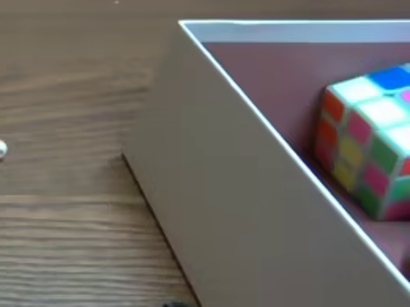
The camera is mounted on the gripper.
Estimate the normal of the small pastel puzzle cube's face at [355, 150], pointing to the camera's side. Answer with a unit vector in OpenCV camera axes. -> [-0.86, 0.22, -0.46]
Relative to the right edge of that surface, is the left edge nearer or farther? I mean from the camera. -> farther
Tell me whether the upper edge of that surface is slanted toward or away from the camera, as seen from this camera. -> toward the camera
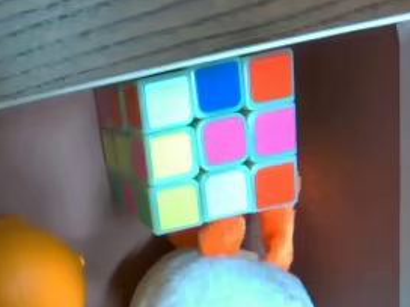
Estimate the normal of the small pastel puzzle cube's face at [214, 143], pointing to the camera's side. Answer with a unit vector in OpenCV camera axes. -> [0.39, 0.11, -0.91]
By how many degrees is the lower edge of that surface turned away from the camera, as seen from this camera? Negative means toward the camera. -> 6
